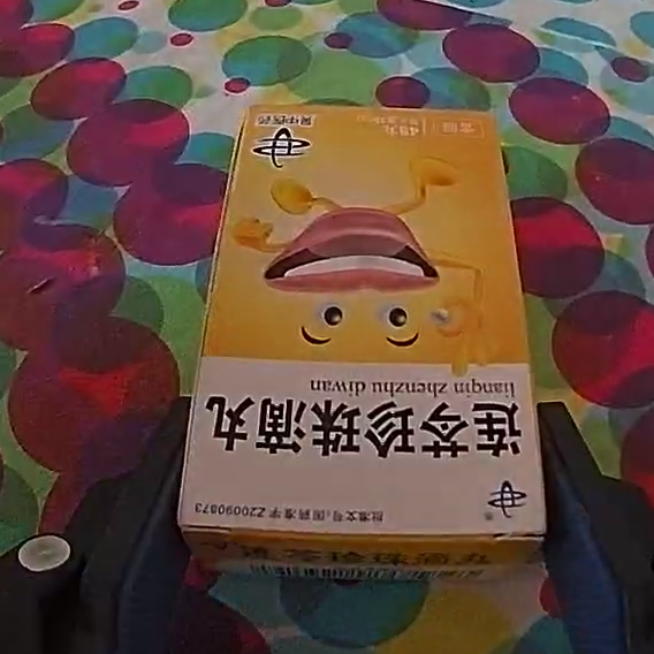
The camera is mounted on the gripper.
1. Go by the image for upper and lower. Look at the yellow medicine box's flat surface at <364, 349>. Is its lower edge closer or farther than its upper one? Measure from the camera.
closer
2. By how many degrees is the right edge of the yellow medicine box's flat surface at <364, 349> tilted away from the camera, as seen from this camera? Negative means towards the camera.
3
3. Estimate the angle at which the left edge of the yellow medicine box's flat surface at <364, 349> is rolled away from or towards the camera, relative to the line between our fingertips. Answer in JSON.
{"direction": "towards", "degrees": 2}
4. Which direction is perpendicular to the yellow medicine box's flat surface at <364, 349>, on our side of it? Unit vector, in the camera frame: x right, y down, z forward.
[0.00, -0.50, -0.87]
